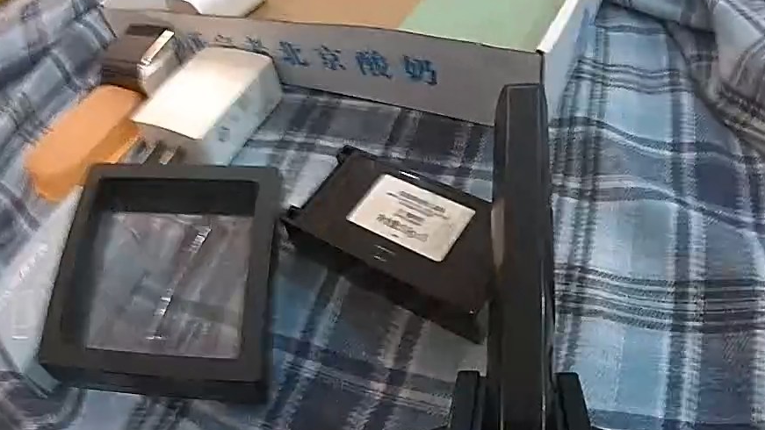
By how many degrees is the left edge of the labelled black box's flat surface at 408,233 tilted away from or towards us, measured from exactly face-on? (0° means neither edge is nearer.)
13° away from us.
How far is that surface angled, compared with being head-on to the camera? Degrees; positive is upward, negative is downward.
32
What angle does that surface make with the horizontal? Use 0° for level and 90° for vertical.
3°.
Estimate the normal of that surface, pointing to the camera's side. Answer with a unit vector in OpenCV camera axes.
(-0.23, -0.55, -0.80)
